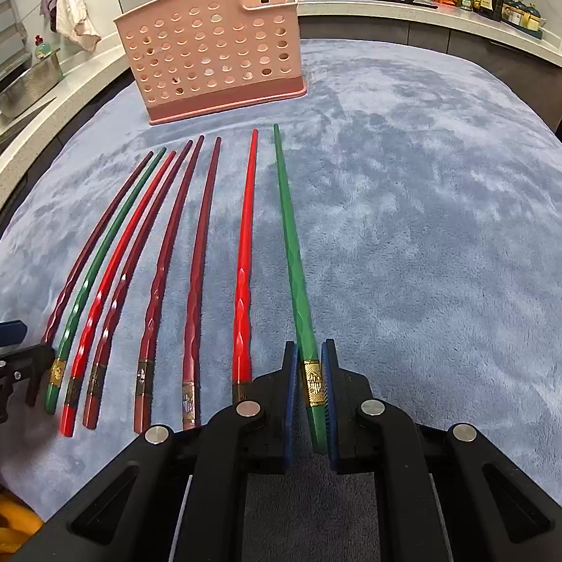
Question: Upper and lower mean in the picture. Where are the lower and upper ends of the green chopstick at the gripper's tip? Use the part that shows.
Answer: x=324, y=454 and x=275, y=124

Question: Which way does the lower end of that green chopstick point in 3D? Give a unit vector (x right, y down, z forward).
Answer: [0.09, 0.83, -0.55]

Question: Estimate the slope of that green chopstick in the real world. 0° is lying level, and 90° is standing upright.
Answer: 4 deg.

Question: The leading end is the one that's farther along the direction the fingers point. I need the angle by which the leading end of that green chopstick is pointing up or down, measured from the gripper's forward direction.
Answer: Up by 41 deg.

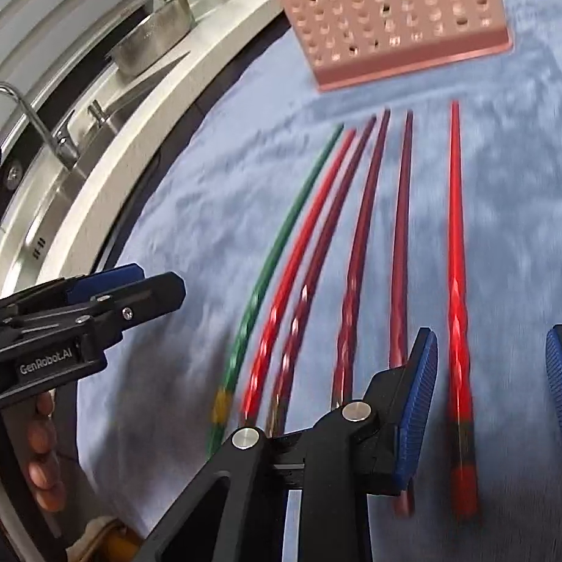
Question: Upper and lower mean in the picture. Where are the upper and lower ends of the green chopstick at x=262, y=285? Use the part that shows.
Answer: x=342, y=124 and x=211, y=454

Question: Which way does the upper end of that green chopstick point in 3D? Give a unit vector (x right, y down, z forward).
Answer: [0.38, -0.88, 0.29]

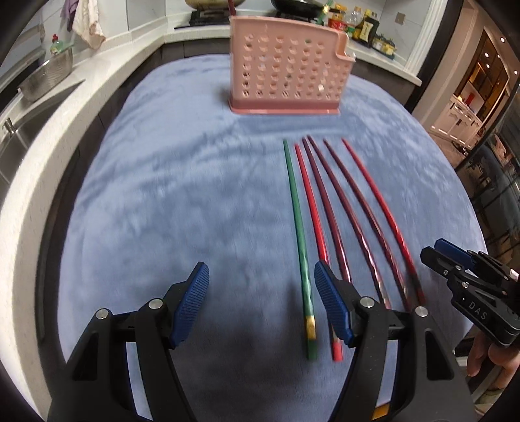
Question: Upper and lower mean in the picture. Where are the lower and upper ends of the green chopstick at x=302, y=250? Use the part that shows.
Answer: x=312, y=360 and x=284, y=140

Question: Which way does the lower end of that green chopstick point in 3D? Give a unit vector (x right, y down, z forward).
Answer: [0.05, 0.88, -0.48]

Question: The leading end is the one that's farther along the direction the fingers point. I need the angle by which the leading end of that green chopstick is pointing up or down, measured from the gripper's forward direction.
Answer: Up by 46 deg.

